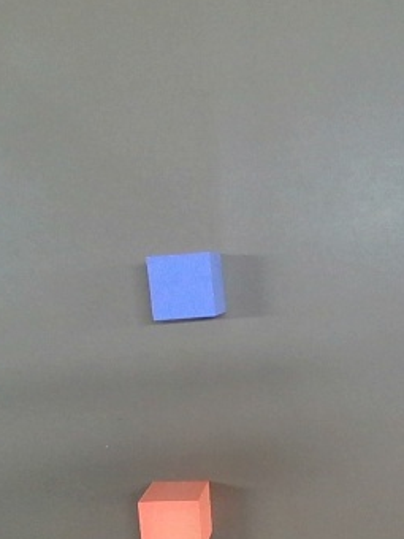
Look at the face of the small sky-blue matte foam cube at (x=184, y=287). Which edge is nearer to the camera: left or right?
The right edge.
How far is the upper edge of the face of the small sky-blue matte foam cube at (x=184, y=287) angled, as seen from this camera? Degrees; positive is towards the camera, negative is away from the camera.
-1
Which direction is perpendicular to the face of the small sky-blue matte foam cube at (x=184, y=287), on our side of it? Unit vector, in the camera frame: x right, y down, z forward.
x=-0.20, y=-0.04, z=-0.98
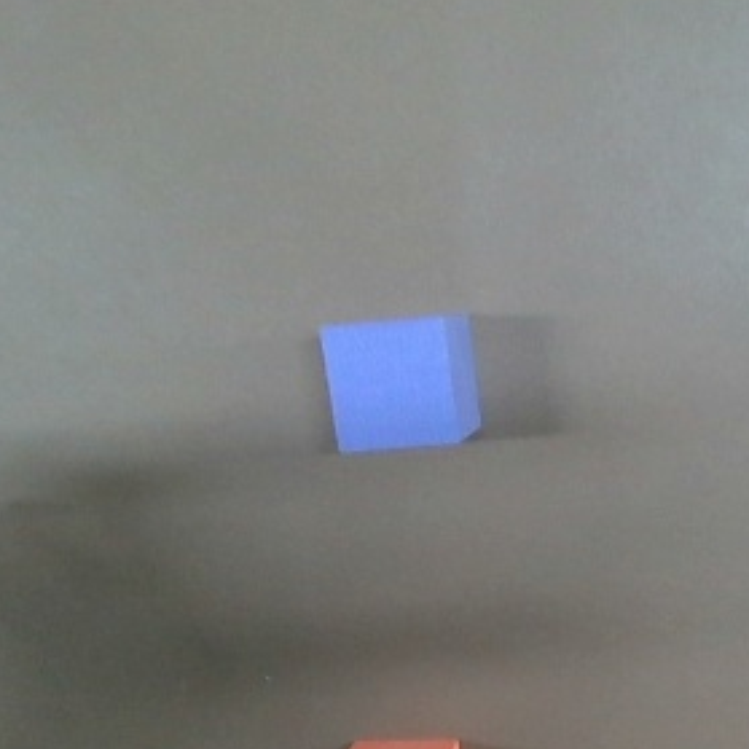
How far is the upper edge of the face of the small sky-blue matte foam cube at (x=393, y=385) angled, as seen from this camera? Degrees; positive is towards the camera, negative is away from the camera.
3
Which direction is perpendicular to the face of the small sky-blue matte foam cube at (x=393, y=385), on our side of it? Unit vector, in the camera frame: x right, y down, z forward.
x=-0.27, y=0.04, z=-0.96
